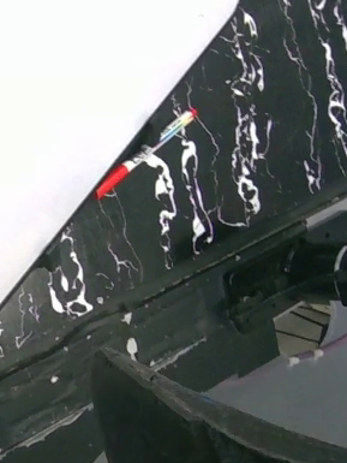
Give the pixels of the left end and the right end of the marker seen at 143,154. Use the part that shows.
94,195 and 196,110
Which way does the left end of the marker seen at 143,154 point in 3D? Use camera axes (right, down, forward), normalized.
(-0.55, 0.54, -0.64)
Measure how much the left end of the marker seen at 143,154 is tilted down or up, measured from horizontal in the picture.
Down by 40 deg.
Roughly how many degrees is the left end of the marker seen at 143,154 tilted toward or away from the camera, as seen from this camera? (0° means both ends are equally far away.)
Toward the camera by 43 deg.
